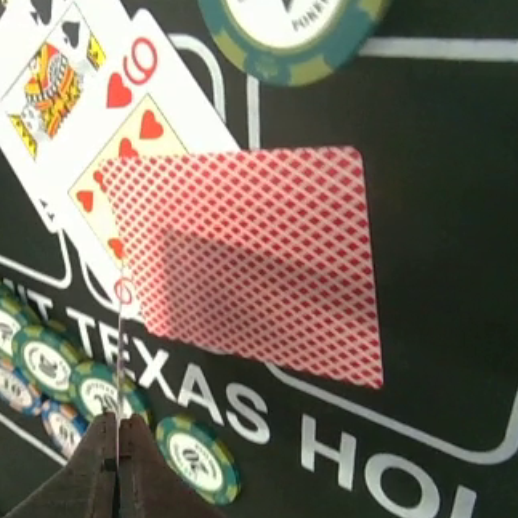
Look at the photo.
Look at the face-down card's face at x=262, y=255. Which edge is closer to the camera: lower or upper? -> upper
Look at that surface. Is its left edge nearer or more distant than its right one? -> more distant
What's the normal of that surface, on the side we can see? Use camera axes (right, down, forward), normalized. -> x=-0.57, y=0.41, z=-0.71
